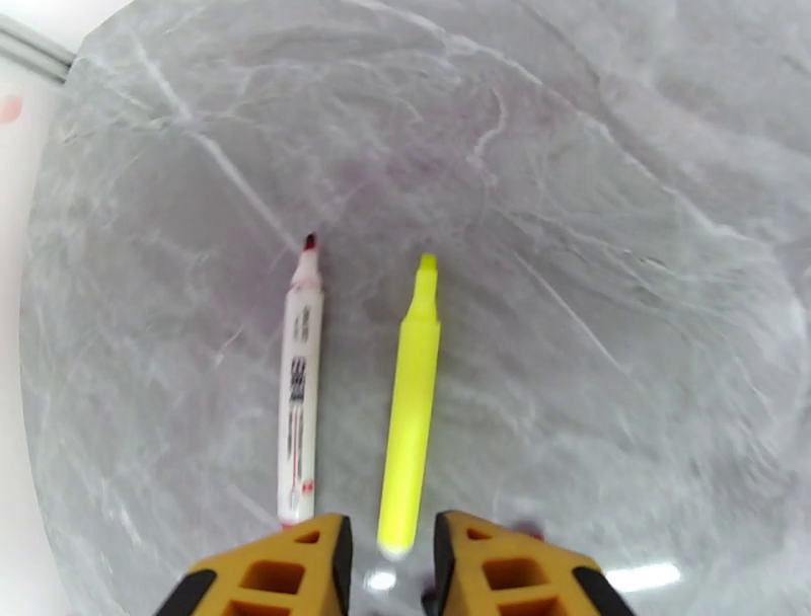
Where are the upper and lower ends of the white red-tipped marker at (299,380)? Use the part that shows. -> (310,234) and (297,525)
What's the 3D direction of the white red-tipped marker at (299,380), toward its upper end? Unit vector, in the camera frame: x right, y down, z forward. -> x=0.06, y=-1.00, z=0.07
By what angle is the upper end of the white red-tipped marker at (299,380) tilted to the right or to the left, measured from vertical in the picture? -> right by 2 degrees
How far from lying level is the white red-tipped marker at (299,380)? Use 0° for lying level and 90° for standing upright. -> 0 degrees
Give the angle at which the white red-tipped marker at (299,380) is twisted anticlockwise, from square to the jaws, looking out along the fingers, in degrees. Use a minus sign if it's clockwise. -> -4
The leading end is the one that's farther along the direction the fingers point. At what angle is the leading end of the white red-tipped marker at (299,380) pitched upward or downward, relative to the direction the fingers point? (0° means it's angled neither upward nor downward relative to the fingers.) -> up by 60 degrees
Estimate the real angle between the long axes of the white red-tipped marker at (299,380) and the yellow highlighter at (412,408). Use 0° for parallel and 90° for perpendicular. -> 3 degrees
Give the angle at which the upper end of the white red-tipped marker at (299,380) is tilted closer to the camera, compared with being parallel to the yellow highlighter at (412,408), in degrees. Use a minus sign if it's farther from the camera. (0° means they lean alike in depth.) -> 0
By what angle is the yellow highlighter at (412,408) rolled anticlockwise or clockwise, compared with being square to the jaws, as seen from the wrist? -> clockwise by 7 degrees
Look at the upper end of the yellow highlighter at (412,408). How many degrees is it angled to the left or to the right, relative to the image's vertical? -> right by 7 degrees
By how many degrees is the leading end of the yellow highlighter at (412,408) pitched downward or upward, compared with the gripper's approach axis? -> up by 59 degrees
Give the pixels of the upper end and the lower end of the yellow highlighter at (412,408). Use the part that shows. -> (429,254) and (393,559)
